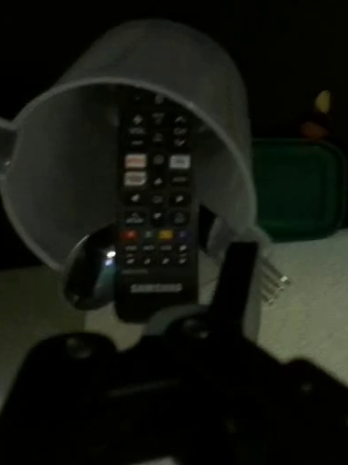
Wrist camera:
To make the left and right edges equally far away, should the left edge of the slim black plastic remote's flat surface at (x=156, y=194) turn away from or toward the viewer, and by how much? turn it 3° toward the viewer
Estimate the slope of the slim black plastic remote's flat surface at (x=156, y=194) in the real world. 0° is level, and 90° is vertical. 51°
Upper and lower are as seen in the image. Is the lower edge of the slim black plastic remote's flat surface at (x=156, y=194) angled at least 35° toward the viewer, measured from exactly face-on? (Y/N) N
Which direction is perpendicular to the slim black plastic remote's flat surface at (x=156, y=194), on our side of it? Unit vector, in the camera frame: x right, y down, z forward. [-0.03, -0.19, -0.98]
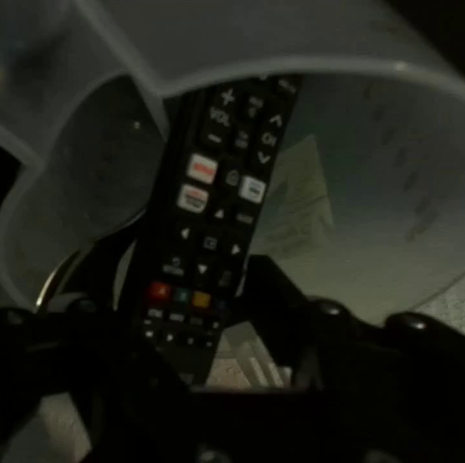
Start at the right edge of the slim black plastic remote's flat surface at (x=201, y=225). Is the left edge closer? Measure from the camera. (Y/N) Y
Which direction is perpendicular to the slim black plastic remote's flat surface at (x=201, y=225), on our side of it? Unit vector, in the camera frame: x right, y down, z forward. [0.58, 0.15, -0.80]
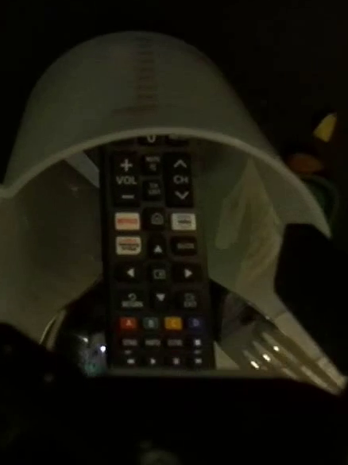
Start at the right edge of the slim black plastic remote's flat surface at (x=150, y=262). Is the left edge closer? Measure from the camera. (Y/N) Y
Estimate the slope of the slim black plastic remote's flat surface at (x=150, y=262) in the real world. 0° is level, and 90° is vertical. 52°
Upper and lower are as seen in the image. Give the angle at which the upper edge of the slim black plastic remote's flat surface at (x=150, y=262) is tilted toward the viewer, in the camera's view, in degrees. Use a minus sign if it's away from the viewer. -6
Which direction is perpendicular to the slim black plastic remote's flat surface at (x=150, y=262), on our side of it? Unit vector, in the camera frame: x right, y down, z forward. [0.28, -0.15, -0.95]
